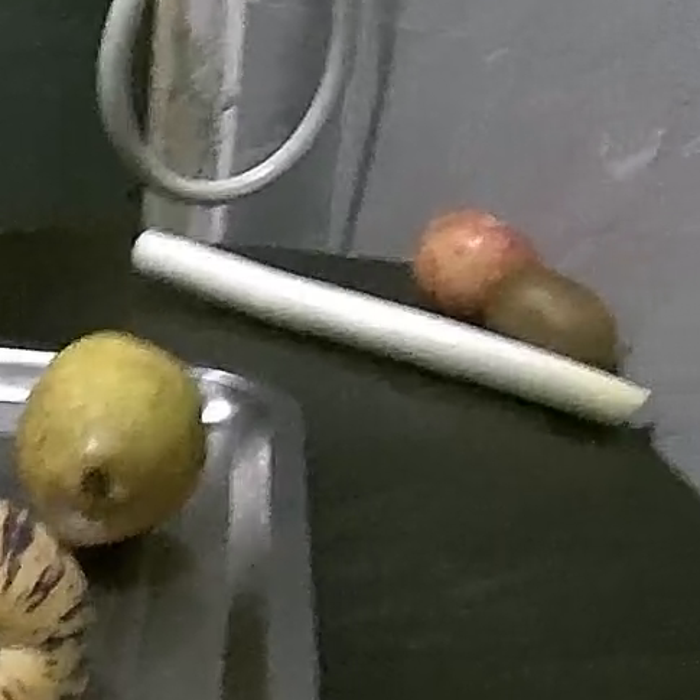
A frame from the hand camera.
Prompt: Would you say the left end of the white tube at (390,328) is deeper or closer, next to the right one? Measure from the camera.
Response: deeper

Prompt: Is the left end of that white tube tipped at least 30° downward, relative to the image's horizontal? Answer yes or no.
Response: no

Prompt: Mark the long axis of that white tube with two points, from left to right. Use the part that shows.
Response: (132,256) and (643,415)

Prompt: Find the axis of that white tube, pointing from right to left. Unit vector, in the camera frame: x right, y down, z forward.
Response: [-0.92, -0.28, 0.28]

